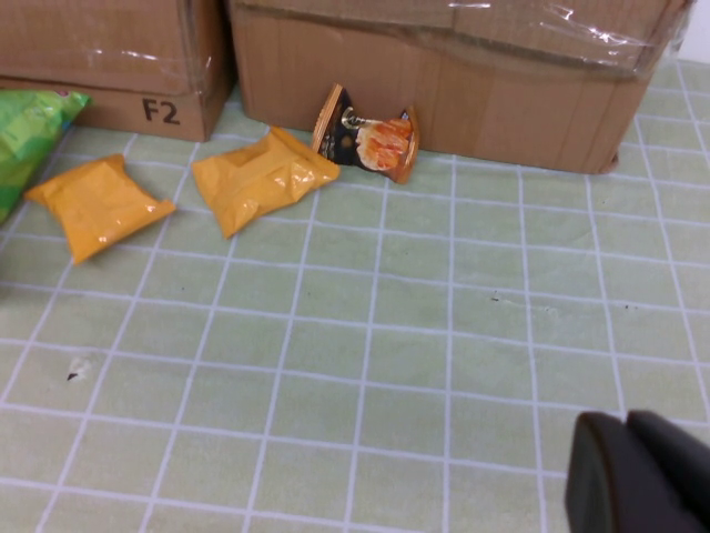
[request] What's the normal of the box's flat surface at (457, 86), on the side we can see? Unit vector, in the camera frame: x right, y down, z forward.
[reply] (-0.19, 0.81, -0.56)
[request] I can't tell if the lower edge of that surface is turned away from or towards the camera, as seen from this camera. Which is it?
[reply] Away.
